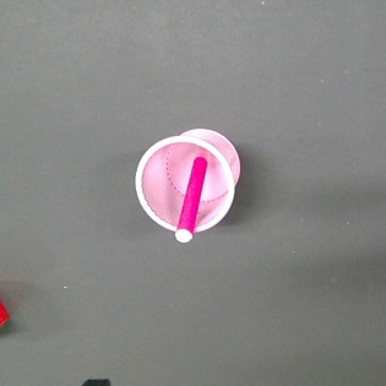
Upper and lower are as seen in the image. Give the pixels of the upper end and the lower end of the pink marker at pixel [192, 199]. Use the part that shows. [201, 157] and [182, 242]
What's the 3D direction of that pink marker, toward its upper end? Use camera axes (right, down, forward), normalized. [0.17, -0.75, 0.63]
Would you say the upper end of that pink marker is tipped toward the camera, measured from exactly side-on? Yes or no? no
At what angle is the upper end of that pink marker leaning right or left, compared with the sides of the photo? right by 13 degrees
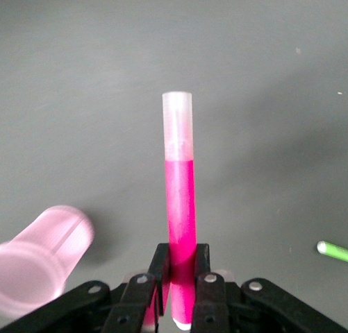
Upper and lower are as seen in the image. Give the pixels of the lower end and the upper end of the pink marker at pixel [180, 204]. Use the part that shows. [184, 328] and [177, 92]
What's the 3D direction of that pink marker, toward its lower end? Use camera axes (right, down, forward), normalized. [0.03, 1.00, 0.09]
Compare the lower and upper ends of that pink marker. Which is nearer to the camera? upper
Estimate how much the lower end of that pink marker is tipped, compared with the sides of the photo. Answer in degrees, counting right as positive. 2
